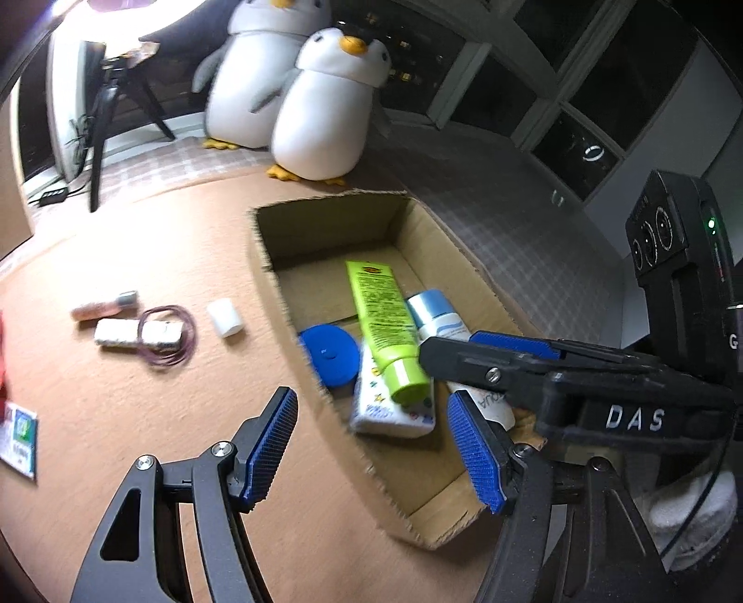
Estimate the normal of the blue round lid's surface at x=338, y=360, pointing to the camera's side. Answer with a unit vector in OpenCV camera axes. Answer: [0.34, -0.54, -0.76]
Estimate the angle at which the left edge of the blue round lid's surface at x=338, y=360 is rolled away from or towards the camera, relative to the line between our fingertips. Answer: Towards the camera by 20°
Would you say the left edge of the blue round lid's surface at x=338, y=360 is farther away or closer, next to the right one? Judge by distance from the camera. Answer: Closer
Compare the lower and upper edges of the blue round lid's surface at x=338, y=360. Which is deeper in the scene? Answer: The upper edge
